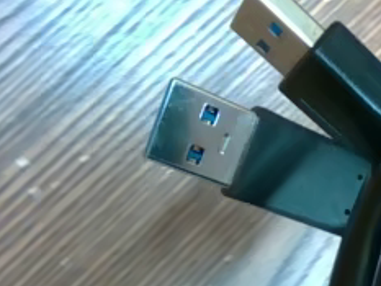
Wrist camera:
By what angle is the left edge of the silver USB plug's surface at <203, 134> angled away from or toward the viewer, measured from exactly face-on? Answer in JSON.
{"direction": "toward", "degrees": 2}

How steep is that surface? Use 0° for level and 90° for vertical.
8°.

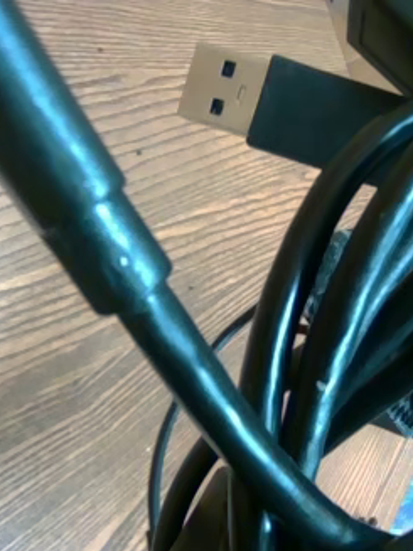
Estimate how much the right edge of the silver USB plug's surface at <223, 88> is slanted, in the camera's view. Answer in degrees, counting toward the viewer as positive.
15

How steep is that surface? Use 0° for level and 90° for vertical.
69°.

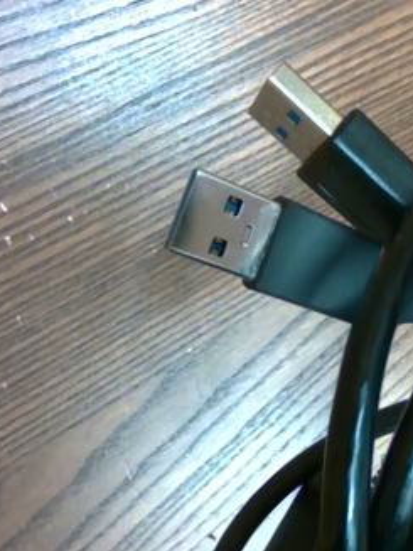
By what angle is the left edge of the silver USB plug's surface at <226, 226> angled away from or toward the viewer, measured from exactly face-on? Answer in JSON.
{"direction": "toward", "degrees": 2}

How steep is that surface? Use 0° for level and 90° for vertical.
10°.

